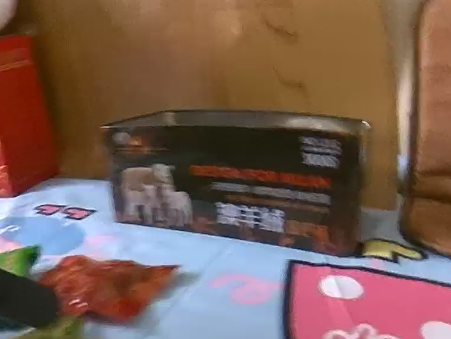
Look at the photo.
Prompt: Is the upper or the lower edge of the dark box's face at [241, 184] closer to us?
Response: upper

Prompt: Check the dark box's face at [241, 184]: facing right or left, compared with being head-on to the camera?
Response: left

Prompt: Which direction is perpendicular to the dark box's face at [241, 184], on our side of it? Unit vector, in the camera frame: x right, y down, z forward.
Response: [-0.37, 0.20, -0.90]

